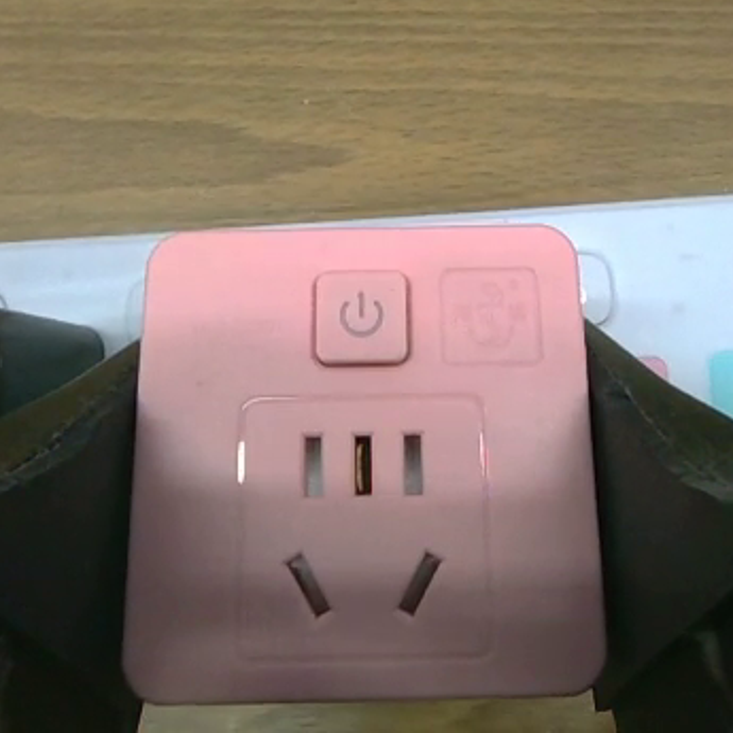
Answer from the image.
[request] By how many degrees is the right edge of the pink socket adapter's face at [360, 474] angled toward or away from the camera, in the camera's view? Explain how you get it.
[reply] Normal (right, down, forward): (-0.03, -0.20, -0.98)
Result: toward the camera by 2°
